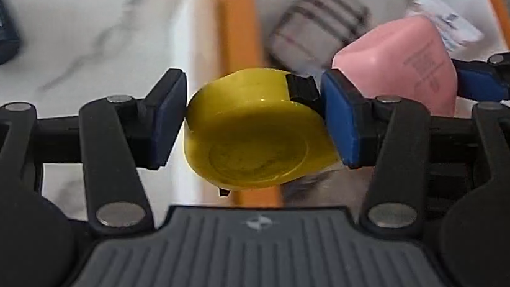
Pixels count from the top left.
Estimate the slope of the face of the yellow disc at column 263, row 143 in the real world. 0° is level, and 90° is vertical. 63°
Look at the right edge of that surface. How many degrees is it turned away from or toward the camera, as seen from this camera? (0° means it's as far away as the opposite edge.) 4° away from the camera
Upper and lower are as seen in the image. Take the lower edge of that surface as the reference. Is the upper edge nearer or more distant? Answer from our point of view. nearer
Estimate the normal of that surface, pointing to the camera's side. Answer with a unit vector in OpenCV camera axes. [0.03, 0.71, -0.70]
